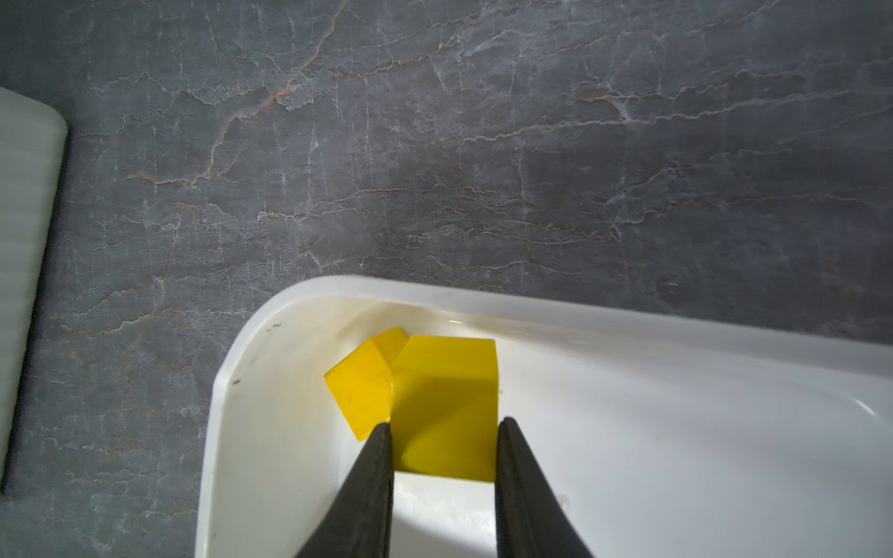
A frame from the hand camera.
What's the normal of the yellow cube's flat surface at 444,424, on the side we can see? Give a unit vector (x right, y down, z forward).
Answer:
(-0.10, 0.02, -0.99)
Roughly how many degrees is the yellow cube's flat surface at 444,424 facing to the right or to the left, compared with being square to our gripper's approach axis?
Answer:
To the left by 8 degrees.
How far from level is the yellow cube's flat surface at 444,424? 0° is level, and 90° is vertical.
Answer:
9 degrees.
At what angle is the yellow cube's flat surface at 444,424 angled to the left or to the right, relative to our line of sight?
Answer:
To the left by 7 degrees.
